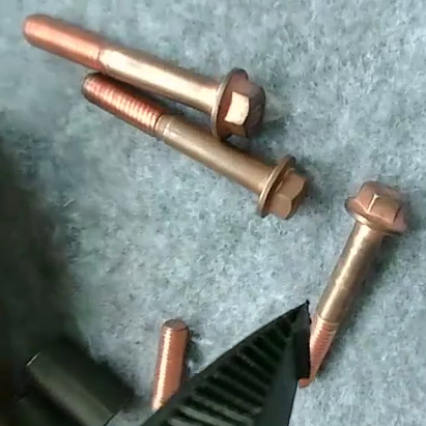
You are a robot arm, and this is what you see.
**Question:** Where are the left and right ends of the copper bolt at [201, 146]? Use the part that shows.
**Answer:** [83, 80] and [301, 201]

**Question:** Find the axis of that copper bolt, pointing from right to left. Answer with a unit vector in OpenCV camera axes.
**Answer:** [-0.82, -0.47, 0.34]

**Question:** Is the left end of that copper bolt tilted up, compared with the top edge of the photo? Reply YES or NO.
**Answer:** YES

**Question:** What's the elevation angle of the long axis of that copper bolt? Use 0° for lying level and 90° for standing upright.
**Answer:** 7°

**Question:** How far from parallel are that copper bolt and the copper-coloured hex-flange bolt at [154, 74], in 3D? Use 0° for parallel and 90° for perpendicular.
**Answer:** 6°

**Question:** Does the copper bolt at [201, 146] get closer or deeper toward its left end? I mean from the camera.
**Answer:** deeper

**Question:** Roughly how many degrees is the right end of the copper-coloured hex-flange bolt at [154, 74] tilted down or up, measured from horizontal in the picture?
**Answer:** down by 21°

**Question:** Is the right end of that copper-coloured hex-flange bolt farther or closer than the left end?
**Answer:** closer

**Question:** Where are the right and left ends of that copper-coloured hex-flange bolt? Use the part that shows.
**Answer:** [263, 117] and [24, 24]

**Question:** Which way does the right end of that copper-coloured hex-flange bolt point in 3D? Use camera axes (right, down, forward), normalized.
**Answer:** [0.85, 0.37, -0.37]

